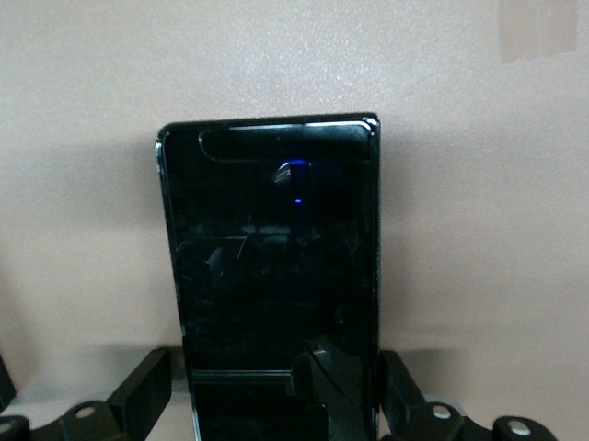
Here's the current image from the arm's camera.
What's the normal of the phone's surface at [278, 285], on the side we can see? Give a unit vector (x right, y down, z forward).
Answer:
x=-0.04, y=0.25, z=-0.97
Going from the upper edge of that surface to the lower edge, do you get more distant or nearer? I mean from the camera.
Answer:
More distant
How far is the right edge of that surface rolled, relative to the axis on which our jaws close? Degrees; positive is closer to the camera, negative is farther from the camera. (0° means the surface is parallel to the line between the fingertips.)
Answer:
2
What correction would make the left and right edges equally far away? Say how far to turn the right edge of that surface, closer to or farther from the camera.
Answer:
Turn it 5 deg farther from the camera
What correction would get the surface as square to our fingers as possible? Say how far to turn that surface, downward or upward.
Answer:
Turn it 10 deg upward
